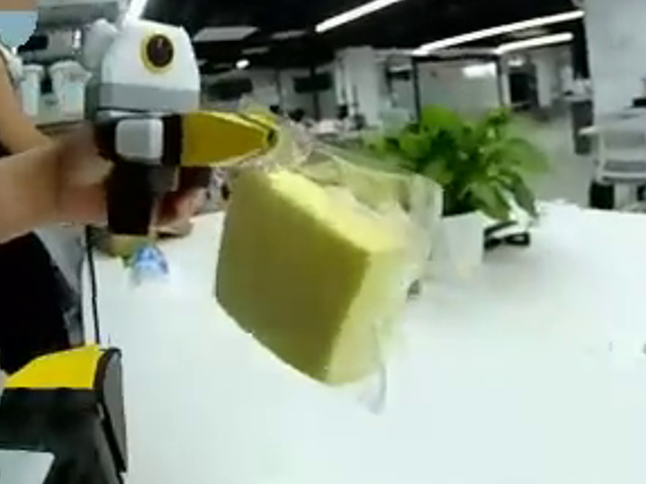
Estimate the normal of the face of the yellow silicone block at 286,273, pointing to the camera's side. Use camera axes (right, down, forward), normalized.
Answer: x=-0.63, y=0.02, z=-0.78
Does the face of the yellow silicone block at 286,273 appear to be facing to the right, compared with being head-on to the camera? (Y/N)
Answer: N
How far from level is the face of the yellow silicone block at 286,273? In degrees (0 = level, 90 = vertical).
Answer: 74 degrees
